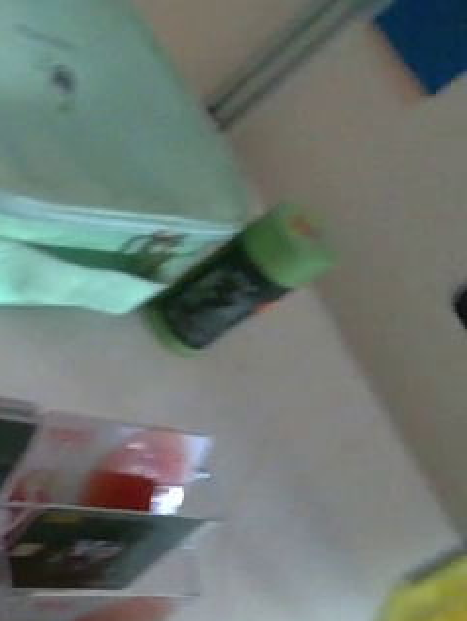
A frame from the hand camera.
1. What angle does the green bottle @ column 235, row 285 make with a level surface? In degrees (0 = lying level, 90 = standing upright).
87°.
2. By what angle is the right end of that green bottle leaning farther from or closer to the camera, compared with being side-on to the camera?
Closer to the camera by 22°.
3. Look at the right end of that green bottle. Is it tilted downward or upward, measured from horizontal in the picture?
Upward.
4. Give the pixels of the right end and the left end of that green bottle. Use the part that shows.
column 319, row 227 and column 158, row 338
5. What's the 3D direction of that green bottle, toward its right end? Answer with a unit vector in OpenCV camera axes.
x=0.75, y=-0.54, z=-0.39
